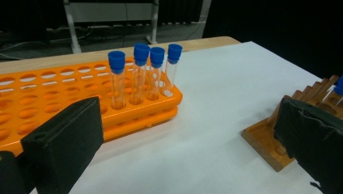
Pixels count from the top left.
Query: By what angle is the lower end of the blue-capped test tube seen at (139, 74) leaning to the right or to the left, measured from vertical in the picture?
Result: left by 5 degrees
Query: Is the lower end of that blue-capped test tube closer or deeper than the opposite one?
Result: deeper
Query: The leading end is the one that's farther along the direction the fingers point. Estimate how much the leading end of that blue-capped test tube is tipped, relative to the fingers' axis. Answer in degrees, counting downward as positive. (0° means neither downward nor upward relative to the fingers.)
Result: 64
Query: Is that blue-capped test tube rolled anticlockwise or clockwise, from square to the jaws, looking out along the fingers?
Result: clockwise
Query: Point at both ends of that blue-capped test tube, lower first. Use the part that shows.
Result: (136, 104) and (141, 43)
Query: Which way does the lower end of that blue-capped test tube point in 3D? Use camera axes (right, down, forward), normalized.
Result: x=-0.19, y=0.71, z=0.67
